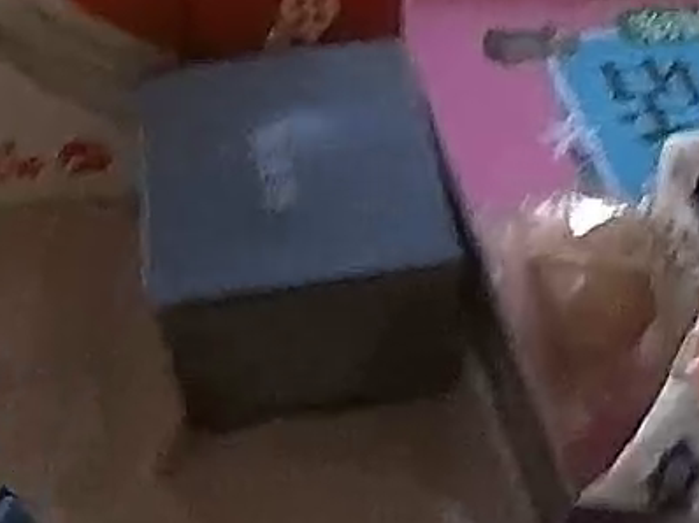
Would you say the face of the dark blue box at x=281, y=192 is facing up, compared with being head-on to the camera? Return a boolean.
True
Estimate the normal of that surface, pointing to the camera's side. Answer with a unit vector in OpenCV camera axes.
[-0.02, -0.54, -0.84]
